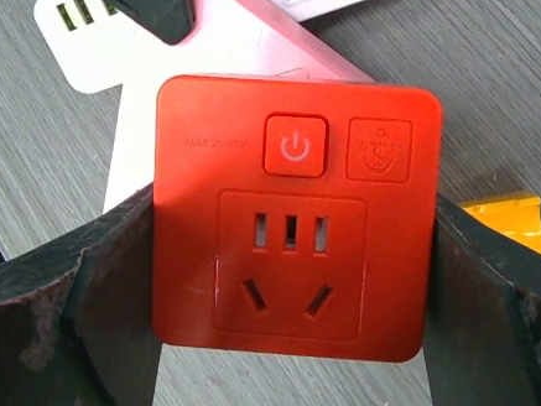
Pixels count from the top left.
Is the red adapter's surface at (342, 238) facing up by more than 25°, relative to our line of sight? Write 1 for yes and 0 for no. 0
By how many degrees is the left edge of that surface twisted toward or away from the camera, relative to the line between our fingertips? Away from the camera by 2°.
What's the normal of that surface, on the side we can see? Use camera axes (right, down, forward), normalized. (-0.10, 0.19, -0.98)
